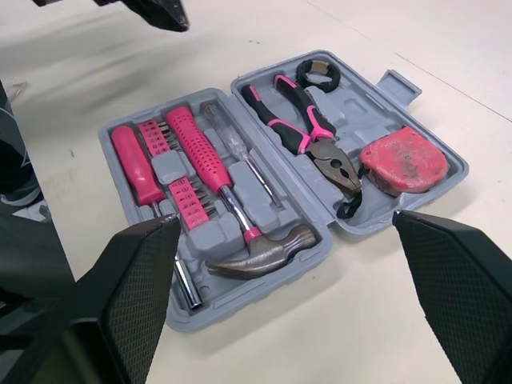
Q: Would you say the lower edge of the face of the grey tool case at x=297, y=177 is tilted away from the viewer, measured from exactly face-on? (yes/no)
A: No
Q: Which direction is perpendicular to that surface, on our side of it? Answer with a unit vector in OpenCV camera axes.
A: x=-0.03, y=-0.59, z=-0.81
